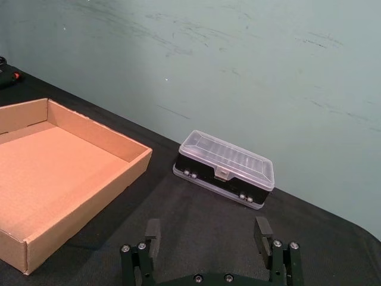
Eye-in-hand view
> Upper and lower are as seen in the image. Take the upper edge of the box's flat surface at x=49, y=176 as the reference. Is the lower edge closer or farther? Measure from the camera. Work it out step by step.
Normal (right, down, forward): x=0.31, y=-0.85, z=-0.44
Result: Closer.
